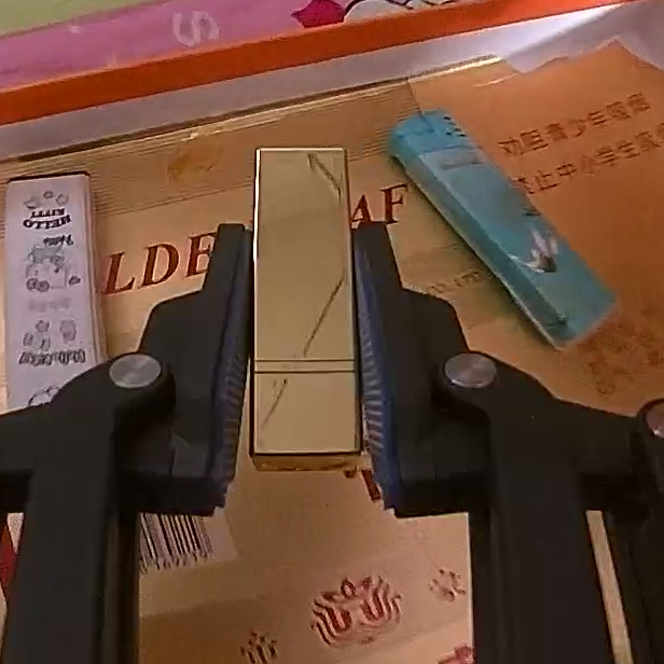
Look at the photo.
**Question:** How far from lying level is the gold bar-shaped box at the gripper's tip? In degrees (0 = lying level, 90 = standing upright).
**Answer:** 1 degree

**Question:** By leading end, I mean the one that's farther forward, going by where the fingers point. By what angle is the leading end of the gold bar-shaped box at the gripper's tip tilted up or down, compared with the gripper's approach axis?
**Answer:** up by 38 degrees

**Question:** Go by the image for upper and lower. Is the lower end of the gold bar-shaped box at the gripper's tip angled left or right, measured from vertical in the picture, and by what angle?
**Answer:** right by 1 degree

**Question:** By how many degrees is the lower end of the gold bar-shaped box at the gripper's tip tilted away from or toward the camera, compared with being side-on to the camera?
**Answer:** toward by 17 degrees

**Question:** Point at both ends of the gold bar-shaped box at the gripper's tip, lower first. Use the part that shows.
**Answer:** (305, 469) and (302, 148)

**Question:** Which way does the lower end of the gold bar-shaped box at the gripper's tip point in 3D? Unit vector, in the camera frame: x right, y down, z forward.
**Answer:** (0.03, 0.97, -0.24)

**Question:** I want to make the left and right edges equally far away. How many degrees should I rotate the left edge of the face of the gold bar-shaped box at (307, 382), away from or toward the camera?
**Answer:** turn it away from the camera by 5 degrees

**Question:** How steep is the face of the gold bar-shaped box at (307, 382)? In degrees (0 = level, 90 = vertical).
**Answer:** 5 degrees

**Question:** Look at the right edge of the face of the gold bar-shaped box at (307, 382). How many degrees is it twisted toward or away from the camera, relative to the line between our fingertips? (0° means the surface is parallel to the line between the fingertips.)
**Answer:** away by 3 degrees

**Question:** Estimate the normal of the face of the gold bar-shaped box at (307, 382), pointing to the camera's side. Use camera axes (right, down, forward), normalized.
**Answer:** (0.11, -0.18, -0.98)

